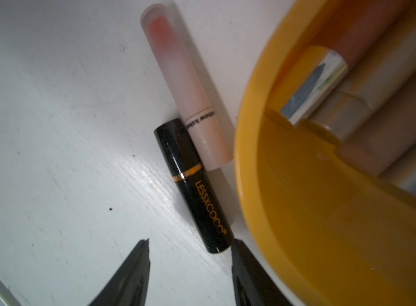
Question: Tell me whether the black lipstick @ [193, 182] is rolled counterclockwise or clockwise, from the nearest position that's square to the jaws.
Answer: CCW.

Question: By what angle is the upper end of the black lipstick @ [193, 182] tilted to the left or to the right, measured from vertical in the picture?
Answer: Left by 25°.

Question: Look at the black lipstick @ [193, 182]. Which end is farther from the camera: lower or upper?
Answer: Lower.

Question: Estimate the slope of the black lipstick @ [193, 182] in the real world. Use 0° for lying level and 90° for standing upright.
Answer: 1°.

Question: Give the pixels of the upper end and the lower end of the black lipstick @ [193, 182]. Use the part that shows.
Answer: [165, 122] and [224, 249]

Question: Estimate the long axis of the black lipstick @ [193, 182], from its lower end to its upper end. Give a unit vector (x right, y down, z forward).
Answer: (-0.43, -0.89, -0.11)

